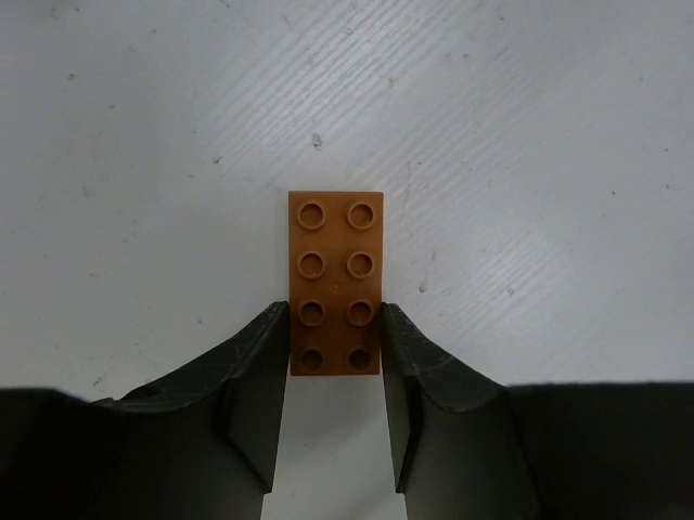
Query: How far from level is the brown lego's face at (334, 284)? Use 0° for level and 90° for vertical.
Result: 1 degree.
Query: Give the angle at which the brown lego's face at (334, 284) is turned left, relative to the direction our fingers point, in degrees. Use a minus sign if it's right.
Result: -4
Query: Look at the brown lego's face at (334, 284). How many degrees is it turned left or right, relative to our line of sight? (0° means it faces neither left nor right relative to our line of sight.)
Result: Right by 1 degree.
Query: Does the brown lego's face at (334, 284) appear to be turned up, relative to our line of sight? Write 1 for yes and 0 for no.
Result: 0
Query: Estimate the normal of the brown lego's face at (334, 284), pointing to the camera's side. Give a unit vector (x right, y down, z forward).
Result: [0.04, 0.10, -0.99]
